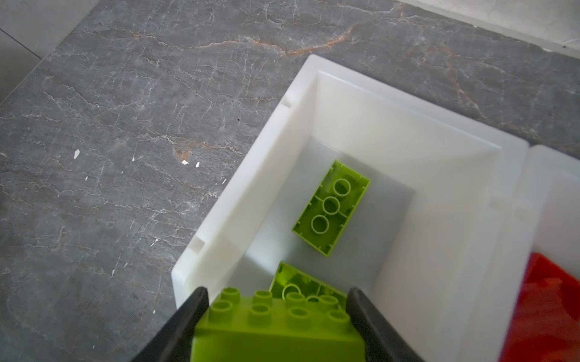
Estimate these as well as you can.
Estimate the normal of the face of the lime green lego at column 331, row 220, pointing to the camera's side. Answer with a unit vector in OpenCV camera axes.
(-0.01, -0.21, -0.98)
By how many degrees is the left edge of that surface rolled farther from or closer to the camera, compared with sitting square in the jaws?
4° farther.
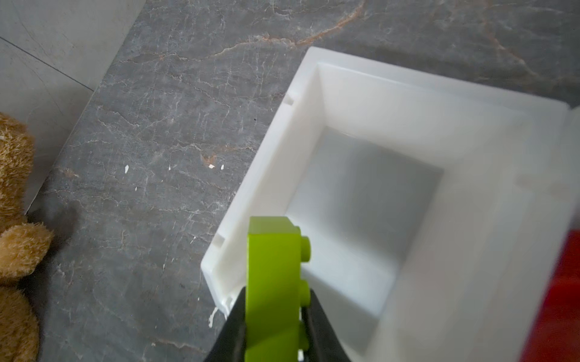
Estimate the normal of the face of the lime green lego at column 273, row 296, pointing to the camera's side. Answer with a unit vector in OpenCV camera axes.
(0.18, 0.02, -0.98)
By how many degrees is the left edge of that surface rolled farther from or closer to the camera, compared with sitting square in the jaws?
7° closer.
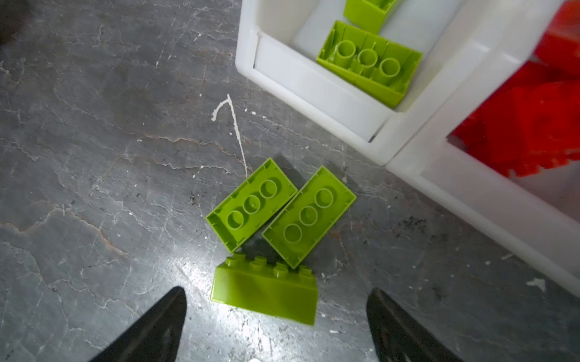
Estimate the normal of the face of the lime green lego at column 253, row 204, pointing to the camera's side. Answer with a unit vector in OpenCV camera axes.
(-0.09, -0.13, -0.99)
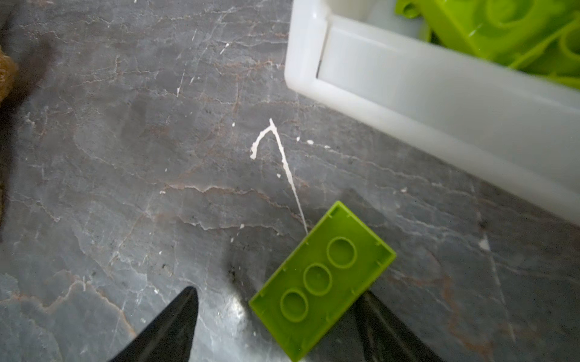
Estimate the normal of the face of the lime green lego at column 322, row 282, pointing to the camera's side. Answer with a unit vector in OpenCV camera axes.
(-0.26, -0.16, -0.95)
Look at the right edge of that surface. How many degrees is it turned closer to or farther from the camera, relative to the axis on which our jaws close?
19° closer.
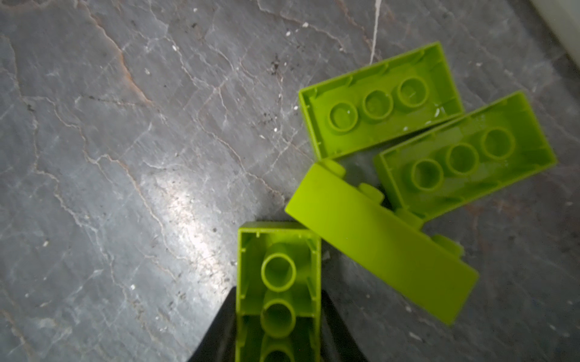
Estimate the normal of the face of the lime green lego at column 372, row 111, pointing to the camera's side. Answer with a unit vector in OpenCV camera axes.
(0.00, -0.04, -1.00)
